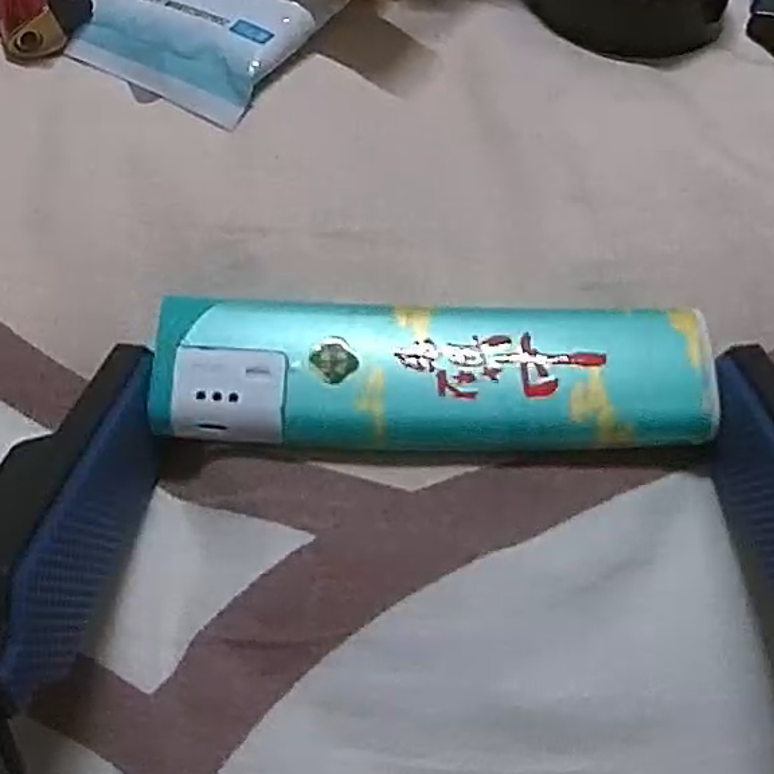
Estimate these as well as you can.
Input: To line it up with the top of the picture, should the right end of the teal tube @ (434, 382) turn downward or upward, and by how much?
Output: 0°
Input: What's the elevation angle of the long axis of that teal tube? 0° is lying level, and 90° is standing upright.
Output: 0°
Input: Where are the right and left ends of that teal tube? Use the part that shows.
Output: (718, 372) and (151, 372)
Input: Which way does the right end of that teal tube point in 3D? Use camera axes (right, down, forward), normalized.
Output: (1.00, 0.01, -0.02)
